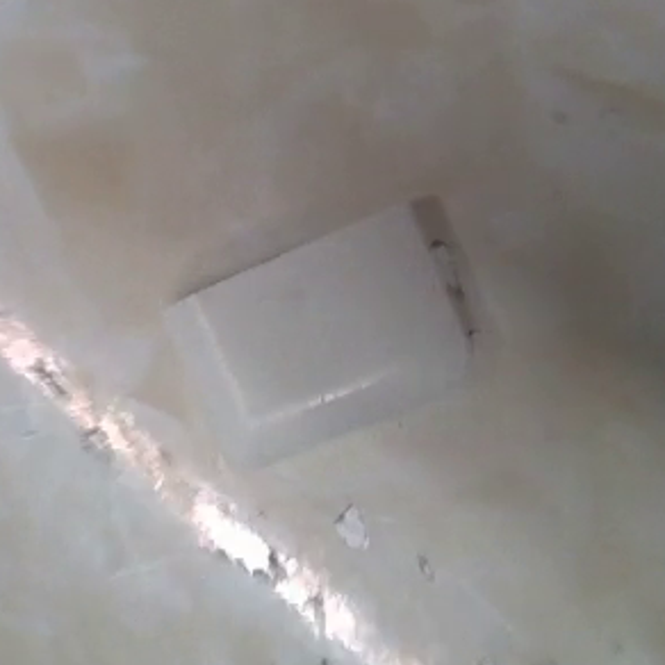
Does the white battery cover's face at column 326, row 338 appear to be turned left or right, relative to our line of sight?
Left

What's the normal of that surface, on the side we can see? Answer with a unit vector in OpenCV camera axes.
[-0.16, 0.11, -0.98]

